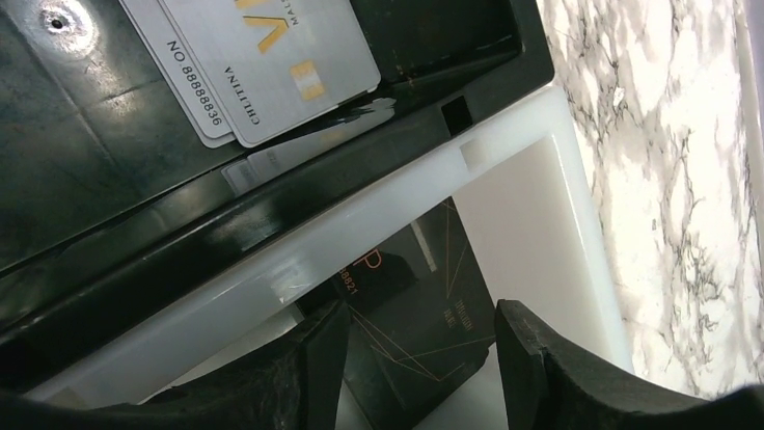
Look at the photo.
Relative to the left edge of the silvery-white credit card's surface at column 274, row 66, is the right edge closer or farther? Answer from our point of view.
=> farther
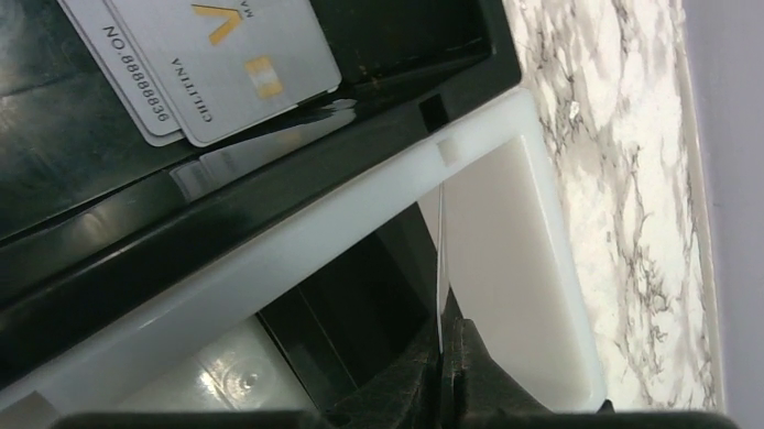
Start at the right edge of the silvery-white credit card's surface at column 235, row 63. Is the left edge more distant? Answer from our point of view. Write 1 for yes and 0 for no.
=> 0
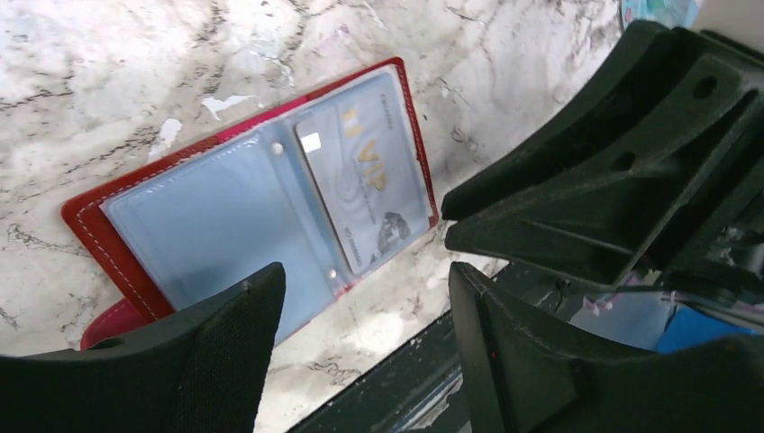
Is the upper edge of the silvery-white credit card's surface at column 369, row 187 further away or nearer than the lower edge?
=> nearer
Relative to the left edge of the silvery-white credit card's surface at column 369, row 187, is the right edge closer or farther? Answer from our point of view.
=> farther
